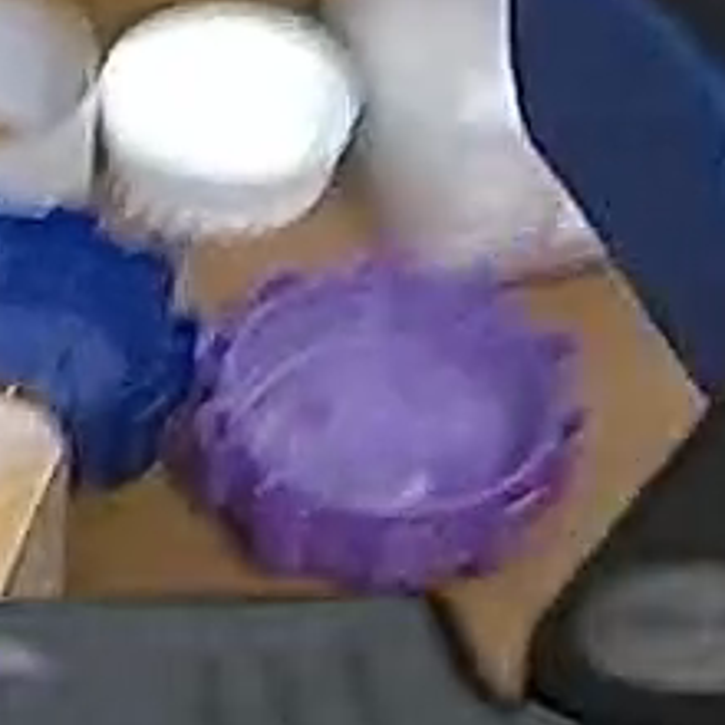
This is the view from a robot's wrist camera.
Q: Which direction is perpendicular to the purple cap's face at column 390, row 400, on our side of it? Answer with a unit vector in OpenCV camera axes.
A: [0.12, -0.65, -0.75]
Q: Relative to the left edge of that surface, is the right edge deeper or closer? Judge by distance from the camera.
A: deeper
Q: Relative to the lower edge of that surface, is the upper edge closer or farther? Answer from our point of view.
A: farther
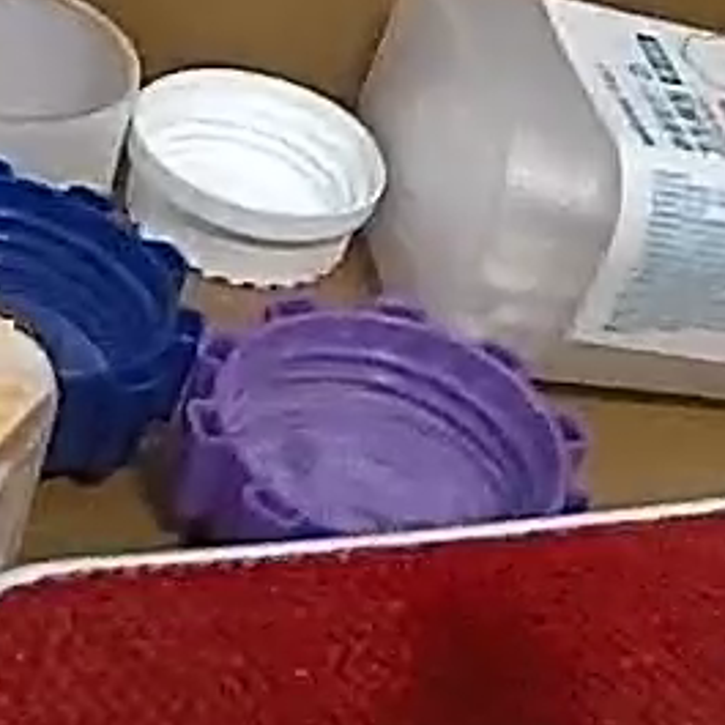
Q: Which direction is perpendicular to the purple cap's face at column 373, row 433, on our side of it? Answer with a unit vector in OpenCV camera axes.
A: [0.28, -0.73, -0.63]
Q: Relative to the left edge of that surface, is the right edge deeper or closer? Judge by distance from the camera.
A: deeper
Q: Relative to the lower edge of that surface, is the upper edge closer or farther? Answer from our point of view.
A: farther
